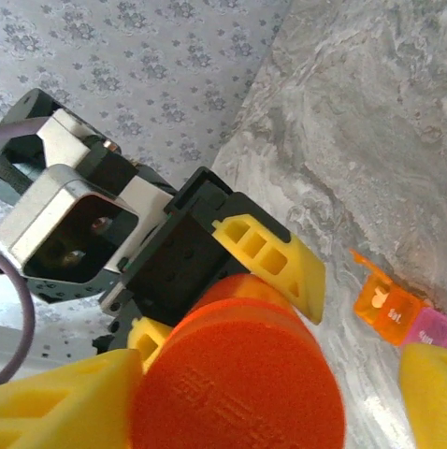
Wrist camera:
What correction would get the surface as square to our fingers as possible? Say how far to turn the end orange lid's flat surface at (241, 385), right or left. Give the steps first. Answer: Normal (right, down, forward): x=-0.05, y=-0.06, z=-1.00
Fingers: x=0.10, y=-0.43, z=0.90
Result: Turn it 5° left
